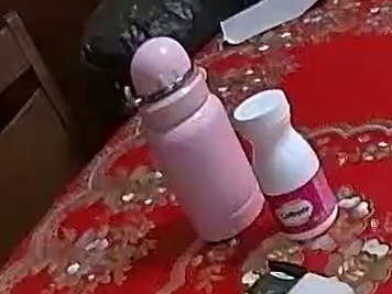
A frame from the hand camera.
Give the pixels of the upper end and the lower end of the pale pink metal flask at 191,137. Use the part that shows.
150,39 and 239,232
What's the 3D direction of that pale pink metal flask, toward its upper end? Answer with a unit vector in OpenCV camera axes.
x=-0.43, y=-0.84, z=-0.33
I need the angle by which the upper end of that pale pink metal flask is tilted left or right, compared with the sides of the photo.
25° left
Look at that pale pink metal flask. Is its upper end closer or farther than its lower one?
closer
